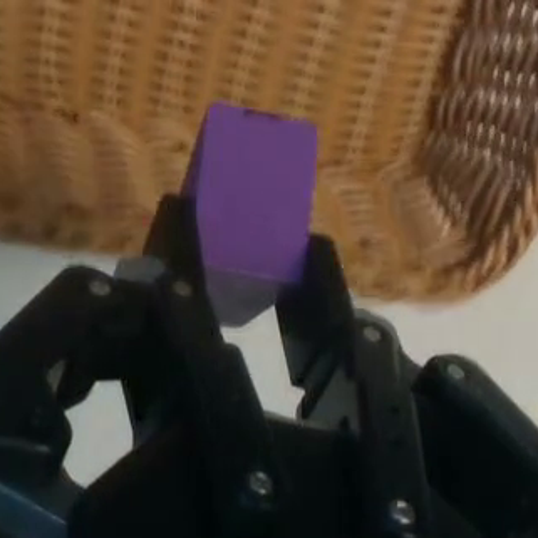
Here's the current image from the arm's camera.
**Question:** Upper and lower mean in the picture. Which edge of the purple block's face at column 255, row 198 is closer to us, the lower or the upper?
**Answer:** lower

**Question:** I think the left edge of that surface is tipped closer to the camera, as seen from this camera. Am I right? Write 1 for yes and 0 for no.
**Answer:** 1

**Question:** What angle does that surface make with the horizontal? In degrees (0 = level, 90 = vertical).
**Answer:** 49°

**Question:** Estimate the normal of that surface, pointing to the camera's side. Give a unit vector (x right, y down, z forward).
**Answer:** [0.25, -0.44, -0.86]

